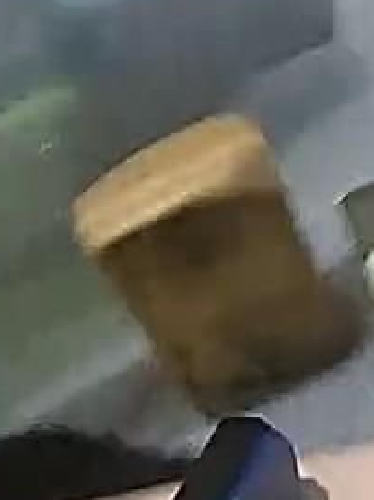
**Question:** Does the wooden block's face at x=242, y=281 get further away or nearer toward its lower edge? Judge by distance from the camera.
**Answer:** further away

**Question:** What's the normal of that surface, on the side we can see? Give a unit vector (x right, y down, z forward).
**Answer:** (0.24, 0.70, -0.67)

